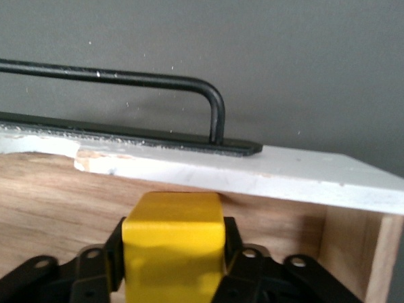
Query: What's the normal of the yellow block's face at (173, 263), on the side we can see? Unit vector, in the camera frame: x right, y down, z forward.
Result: x=0.05, y=0.16, z=-0.99
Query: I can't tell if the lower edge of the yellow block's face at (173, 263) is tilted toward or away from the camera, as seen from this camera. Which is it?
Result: away
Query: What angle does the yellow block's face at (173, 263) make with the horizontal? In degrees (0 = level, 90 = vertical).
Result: 5°
